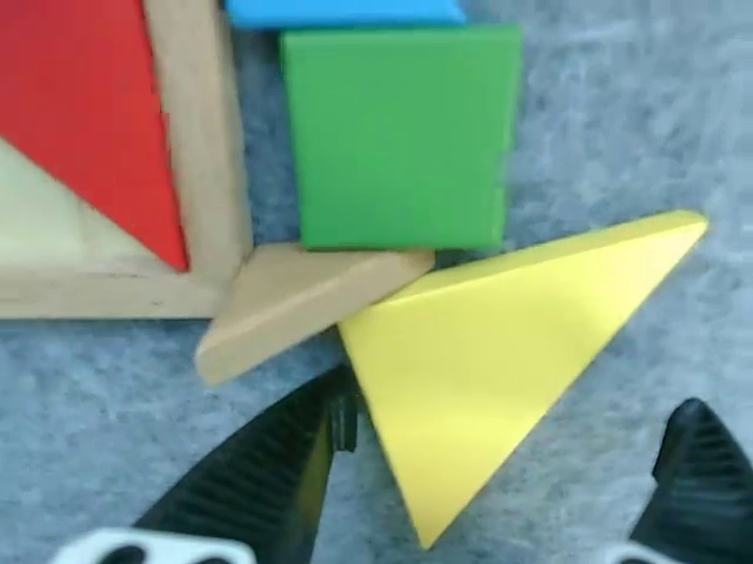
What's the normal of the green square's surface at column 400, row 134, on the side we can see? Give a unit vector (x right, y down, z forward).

x=-0.05, y=0.46, z=-0.89

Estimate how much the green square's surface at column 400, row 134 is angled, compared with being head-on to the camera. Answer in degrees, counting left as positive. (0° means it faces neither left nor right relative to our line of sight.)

0

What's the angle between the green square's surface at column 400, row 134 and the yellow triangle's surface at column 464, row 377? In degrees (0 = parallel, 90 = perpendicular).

0 degrees

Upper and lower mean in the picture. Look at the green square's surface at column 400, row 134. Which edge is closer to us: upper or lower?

The upper edge

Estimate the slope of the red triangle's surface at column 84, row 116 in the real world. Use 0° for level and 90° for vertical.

2 degrees

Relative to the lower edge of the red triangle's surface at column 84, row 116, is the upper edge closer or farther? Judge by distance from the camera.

Closer

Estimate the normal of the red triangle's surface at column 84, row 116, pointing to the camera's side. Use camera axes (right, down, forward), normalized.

x=0.02, y=0.46, z=-0.89

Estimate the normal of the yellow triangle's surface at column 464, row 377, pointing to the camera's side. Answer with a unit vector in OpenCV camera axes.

x=-0.05, y=0.47, z=-0.88

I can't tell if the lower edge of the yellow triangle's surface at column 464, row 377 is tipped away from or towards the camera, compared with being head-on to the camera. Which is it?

Away

